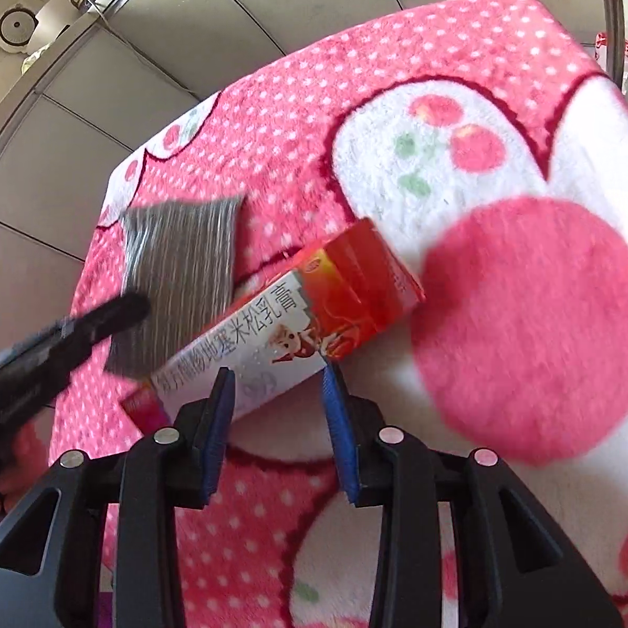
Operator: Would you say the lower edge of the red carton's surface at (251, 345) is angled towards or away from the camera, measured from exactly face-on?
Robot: Away.
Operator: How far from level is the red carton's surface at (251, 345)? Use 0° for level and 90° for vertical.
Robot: 25 degrees.
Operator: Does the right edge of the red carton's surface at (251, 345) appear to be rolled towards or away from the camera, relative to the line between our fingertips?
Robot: Towards.
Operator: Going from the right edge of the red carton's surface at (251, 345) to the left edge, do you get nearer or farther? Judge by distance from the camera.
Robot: Farther.
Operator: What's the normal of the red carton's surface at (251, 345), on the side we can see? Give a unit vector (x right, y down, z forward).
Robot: [-0.24, 0.08, -0.97]
